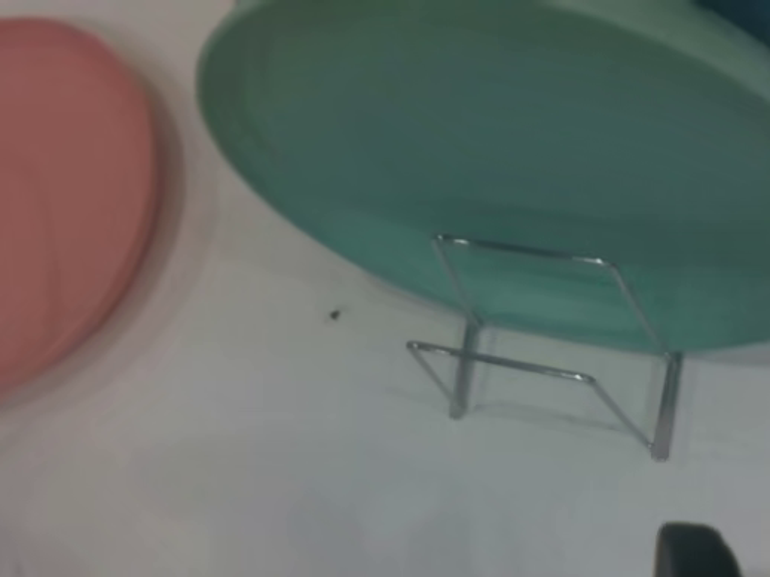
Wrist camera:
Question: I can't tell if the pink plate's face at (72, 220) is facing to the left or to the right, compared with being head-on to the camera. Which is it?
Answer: To the left

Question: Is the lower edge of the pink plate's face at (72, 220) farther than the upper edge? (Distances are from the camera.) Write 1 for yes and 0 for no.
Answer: 0

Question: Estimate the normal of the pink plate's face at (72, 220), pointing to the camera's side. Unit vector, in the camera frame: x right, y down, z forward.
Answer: x=-0.37, y=-0.31, z=-0.87

